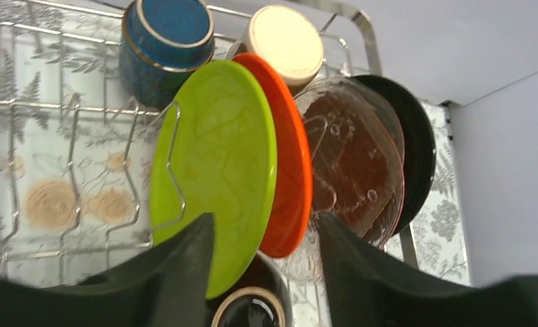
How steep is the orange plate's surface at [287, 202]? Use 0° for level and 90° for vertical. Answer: 85 degrees.
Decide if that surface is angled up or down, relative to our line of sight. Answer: Down.
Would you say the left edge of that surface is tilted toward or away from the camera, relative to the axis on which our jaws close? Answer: Away from the camera.
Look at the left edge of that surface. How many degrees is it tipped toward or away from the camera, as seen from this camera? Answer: 51 degrees away from the camera.
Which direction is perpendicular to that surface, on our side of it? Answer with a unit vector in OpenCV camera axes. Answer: (-0.77, 0.24, -0.59)
